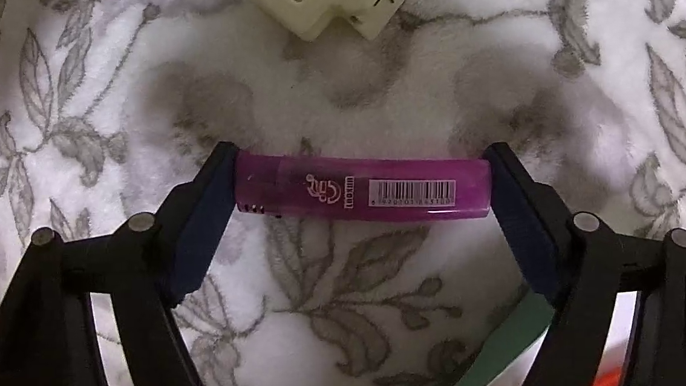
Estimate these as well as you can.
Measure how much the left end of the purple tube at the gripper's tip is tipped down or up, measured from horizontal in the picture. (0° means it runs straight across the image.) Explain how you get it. Ends: left (234, 180); right (490, 190)
Result: Up by 2 degrees
